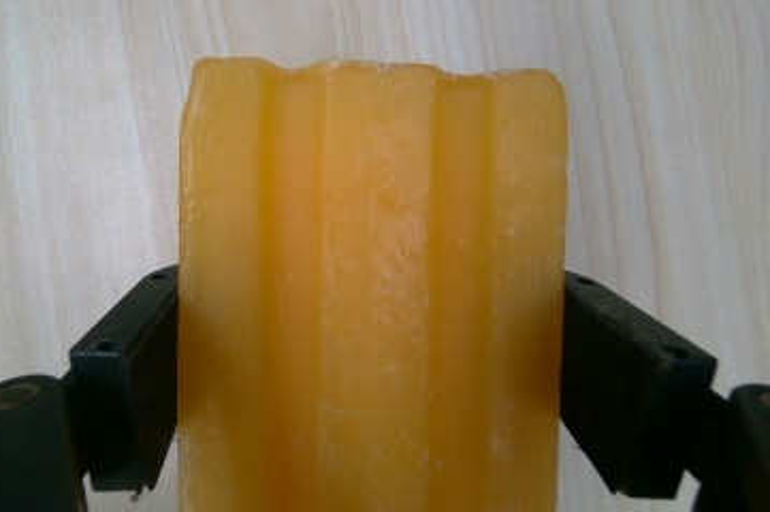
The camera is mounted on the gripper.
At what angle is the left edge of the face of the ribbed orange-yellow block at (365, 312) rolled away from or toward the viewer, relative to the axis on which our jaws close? 1 deg away
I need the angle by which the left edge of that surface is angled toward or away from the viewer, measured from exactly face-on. 5 deg toward
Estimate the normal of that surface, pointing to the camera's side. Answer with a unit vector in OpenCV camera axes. [0.13, 0.01, -0.99]
